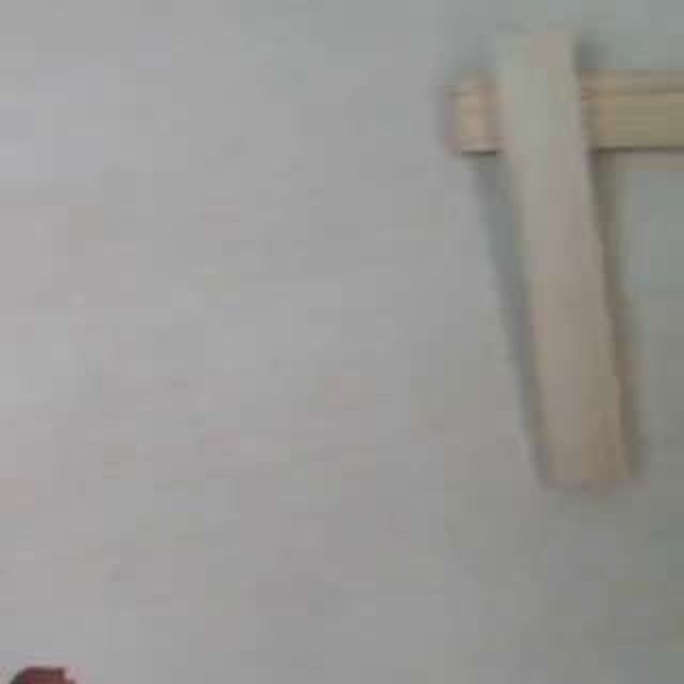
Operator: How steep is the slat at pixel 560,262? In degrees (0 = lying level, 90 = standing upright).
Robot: 1 deg
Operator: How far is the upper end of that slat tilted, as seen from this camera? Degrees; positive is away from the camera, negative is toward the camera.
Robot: 5
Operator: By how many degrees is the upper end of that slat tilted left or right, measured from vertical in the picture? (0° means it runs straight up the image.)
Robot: left by 8 deg
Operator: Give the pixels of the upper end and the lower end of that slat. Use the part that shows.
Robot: 527,32 and 593,483
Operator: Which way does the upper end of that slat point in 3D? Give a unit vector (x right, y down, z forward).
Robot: (-0.16, -0.99, 0.05)
